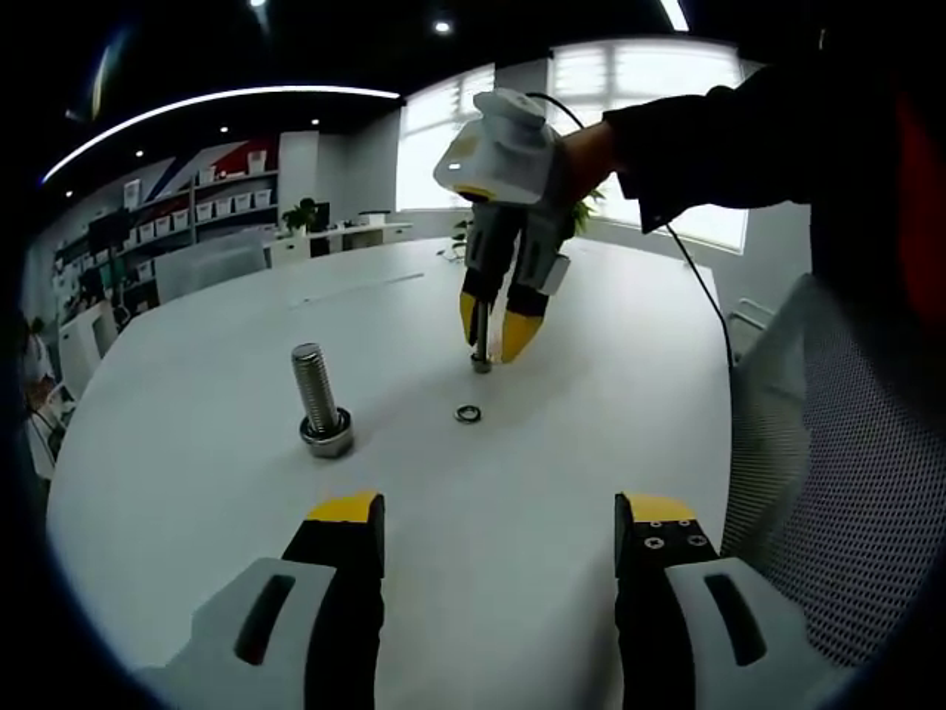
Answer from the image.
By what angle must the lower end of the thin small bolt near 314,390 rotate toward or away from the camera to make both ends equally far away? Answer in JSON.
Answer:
{"turn": "toward", "degrees": 27}
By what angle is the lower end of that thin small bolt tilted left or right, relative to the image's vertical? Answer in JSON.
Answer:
{"direction": "right", "degrees": 15}
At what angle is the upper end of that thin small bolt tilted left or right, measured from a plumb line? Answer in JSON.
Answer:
{"direction": "none", "degrees": 0}
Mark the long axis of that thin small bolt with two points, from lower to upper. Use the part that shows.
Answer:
328,436 and 303,343
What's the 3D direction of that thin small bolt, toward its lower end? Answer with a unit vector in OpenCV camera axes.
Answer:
x=0.01, y=0.91, z=0.42
